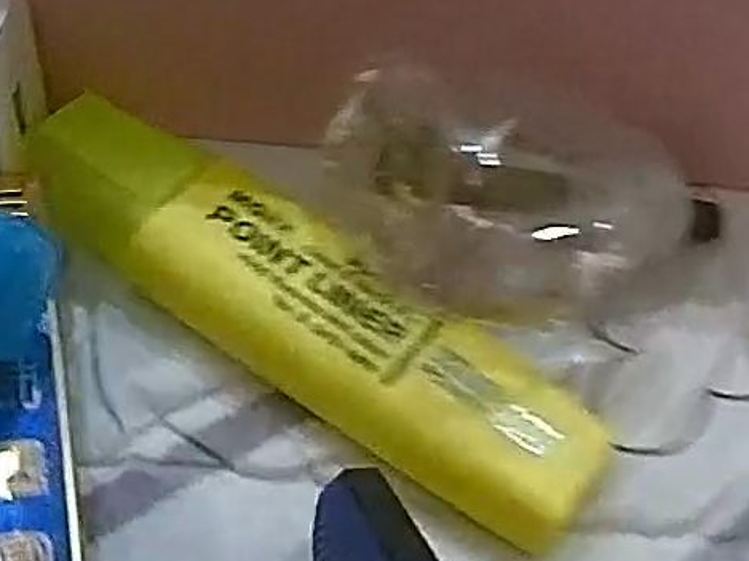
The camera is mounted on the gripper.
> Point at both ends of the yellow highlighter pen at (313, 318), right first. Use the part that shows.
(585, 510) and (34, 129)
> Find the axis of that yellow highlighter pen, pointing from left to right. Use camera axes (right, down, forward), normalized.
(0.81, 0.52, -0.26)
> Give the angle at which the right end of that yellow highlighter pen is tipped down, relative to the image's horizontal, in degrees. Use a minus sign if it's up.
35
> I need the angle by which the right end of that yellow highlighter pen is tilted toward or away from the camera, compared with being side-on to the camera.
19° toward the camera
